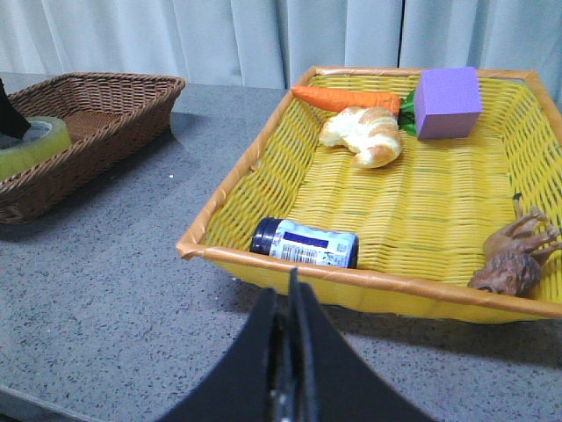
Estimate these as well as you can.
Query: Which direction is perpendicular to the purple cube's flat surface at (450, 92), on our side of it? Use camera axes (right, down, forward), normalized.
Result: [-0.17, -0.28, -0.95]
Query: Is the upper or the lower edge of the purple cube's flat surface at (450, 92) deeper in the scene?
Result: The upper edge.
